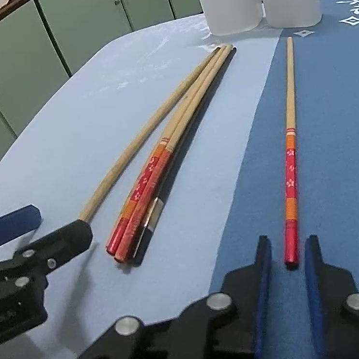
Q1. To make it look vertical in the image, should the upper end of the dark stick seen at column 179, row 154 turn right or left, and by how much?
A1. turn it left by 25 degrees

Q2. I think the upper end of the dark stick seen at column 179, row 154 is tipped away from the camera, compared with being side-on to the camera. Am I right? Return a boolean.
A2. true

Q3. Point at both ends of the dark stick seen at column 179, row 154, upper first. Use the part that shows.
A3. column 235, row 47 and column 134, row 265

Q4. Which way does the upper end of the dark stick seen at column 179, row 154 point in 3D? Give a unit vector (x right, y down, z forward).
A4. (0.32, -0.75, 0.58)

